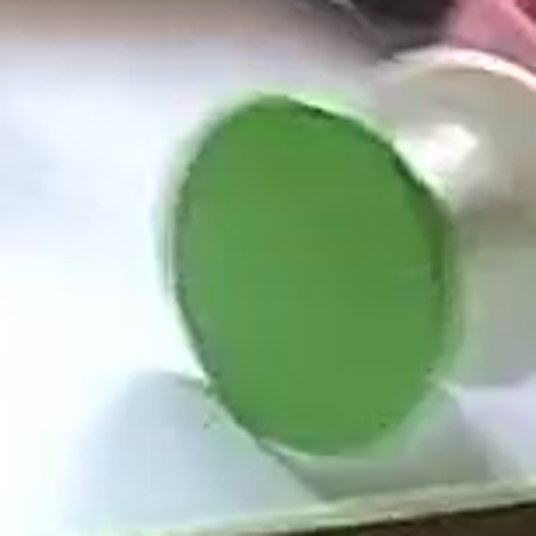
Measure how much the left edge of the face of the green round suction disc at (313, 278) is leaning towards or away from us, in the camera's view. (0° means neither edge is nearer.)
28 degrees away

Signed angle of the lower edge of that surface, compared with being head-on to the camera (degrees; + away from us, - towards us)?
14

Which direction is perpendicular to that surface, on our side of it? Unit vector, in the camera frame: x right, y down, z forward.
[-0.47, 0.21, -0.86]

